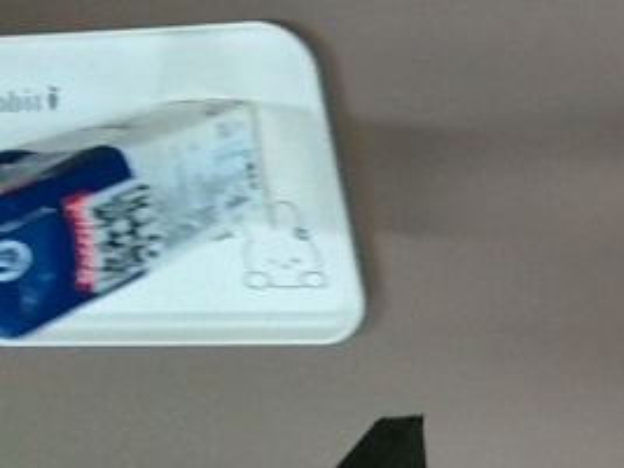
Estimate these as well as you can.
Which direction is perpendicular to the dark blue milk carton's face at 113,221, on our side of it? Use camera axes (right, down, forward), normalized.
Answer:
[0.85, -0.01, -0.53]
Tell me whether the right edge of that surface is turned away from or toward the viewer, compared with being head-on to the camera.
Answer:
away from the viewer
